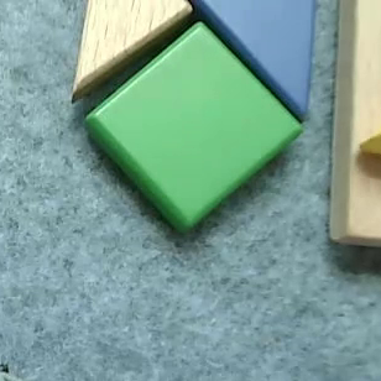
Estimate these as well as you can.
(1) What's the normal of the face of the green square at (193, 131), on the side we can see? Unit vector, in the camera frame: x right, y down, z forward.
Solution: (0.23, -0.27, -0.94)
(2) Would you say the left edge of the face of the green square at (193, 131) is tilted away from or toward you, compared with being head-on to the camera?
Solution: toward me
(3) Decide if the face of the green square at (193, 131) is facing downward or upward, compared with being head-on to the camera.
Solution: upward
